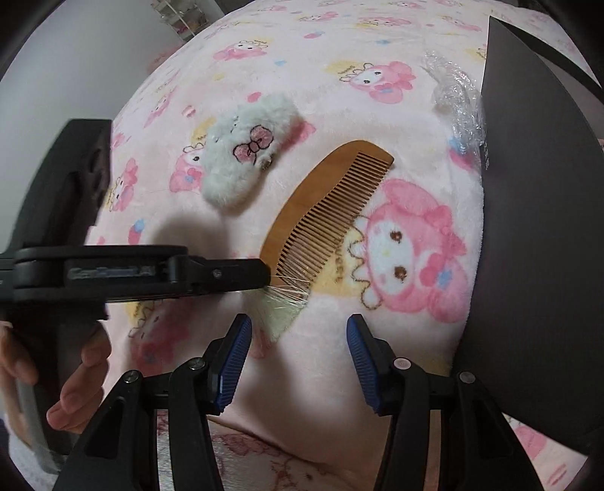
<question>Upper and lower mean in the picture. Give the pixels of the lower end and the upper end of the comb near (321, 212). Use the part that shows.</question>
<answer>(269, 284) and (373, 142)</answer>
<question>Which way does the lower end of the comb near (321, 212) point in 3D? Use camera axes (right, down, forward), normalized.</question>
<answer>x=-0.59, y=0.81, z=-0.08</answer>
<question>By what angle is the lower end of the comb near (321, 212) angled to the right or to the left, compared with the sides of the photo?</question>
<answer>36° left</answer>
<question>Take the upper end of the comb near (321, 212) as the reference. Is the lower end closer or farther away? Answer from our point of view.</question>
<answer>Closer</answer>
